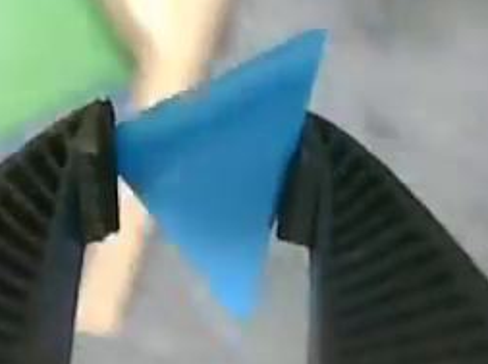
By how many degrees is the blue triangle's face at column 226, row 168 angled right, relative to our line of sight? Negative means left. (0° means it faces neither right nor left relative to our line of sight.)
-2
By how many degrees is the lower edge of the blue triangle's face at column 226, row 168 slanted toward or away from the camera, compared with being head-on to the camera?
20° away from the camera
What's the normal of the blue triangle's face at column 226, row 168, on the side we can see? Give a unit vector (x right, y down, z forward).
[-0.01, 0.35, -0.94]
